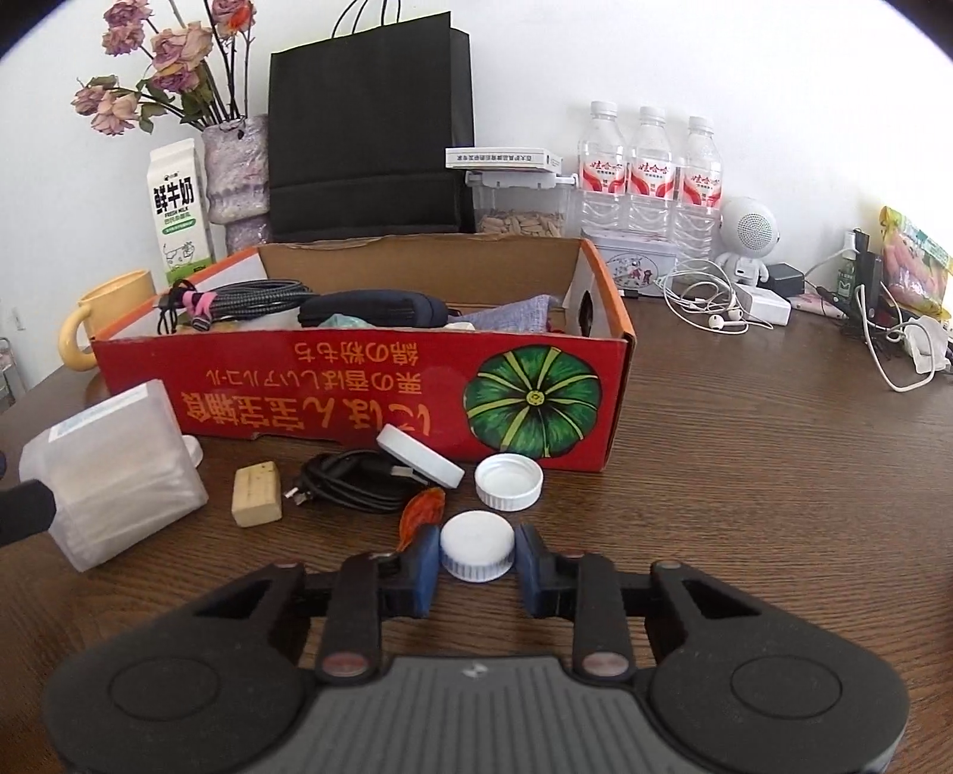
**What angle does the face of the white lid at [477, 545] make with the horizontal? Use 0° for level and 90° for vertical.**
4°

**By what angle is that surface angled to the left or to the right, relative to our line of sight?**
to the right by 3°

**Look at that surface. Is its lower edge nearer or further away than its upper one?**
nearer

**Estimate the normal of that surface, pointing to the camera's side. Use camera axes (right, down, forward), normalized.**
(0.05, -0.84, -0.55)

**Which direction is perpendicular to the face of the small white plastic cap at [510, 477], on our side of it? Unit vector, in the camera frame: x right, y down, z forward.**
(-0.04, -0.81, -0.58)

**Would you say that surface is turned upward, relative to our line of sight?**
yes

